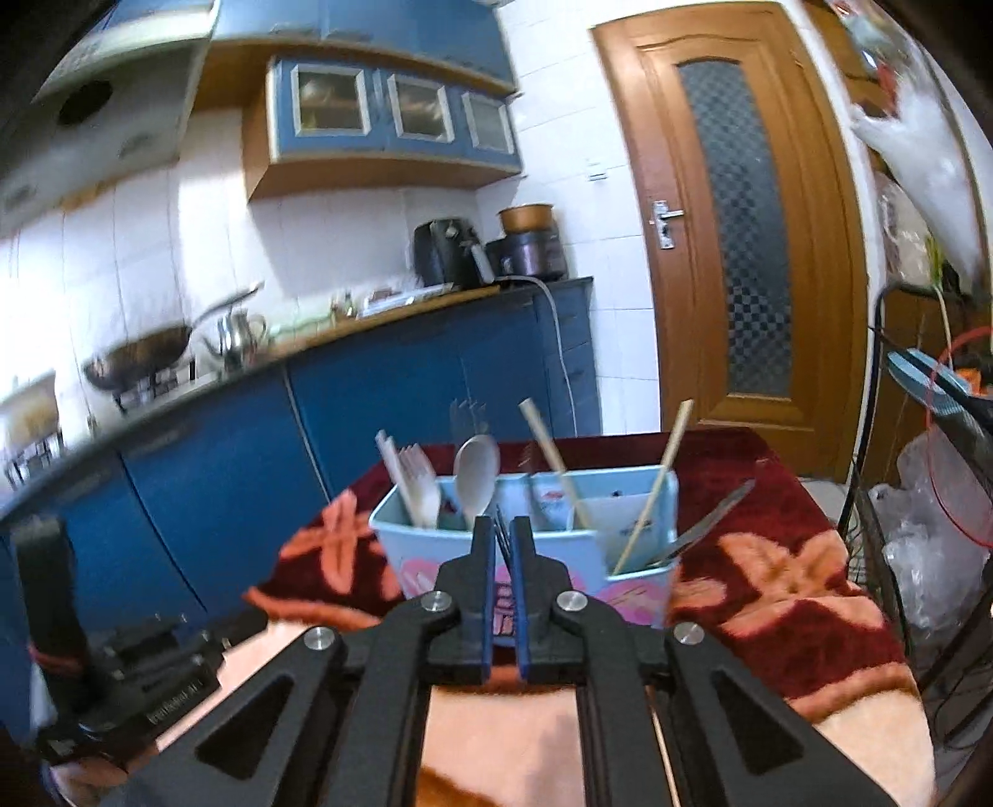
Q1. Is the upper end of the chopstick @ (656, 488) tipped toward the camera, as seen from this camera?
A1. yes

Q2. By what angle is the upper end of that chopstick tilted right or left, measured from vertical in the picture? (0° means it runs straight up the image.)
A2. right by 23°

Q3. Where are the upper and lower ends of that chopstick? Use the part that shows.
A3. (689, 398) and (615, 575)

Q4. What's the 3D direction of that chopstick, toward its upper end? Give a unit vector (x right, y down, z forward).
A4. (0.28, -0.95, -0.16)

